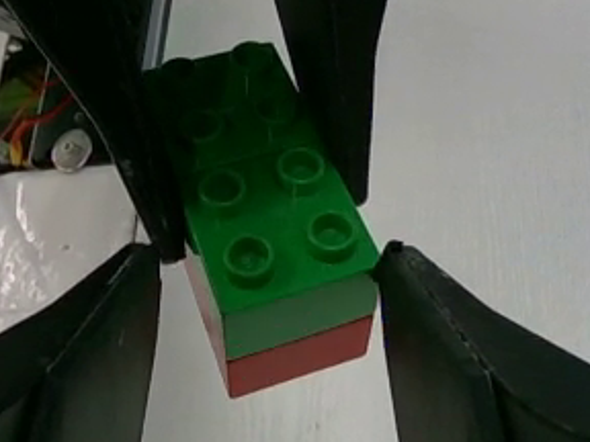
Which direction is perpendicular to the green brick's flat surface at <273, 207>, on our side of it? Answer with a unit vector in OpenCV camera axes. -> (0.04, -0.54, -0.84)
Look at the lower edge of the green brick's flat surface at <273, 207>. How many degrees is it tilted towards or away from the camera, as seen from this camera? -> towards the camera by 34 deg
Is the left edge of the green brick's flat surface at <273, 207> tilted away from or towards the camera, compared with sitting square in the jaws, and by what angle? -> towards the camera by 2 deg
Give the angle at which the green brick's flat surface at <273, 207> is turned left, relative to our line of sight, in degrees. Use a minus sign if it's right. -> -1
